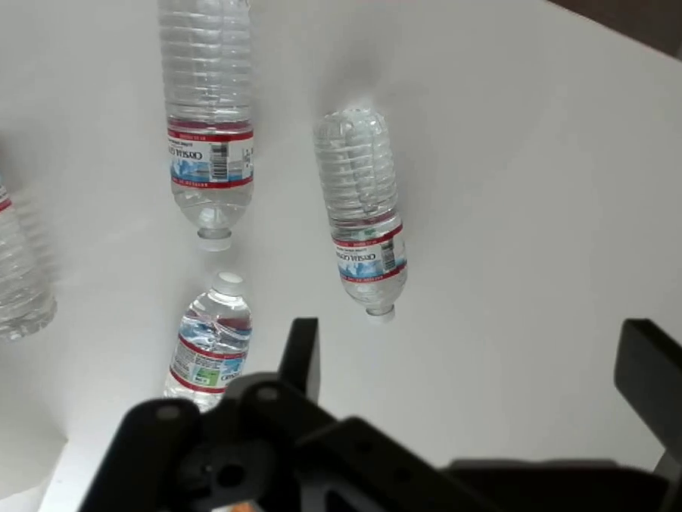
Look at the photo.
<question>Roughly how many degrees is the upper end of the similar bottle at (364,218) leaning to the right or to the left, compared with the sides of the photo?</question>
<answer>Left by 10°.</answer>
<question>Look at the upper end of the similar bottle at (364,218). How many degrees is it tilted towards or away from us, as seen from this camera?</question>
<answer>Towards by 21°.</answer>
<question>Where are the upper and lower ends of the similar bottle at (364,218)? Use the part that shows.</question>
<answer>(344,110) and (383,322)</answer>
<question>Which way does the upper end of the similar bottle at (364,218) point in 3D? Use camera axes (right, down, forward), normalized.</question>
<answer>(-0.19, -0.90, -0.40)</answer>
